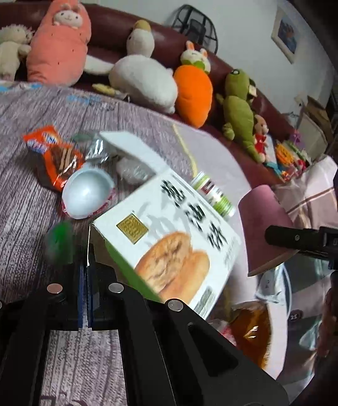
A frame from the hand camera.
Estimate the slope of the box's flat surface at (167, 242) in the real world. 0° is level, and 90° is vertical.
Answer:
3°
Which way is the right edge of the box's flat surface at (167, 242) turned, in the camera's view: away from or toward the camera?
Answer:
Away from the camera
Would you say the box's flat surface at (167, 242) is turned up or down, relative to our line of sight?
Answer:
Up
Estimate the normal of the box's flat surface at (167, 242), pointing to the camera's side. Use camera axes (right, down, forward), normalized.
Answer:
[0.47, -0.58, -0.66]
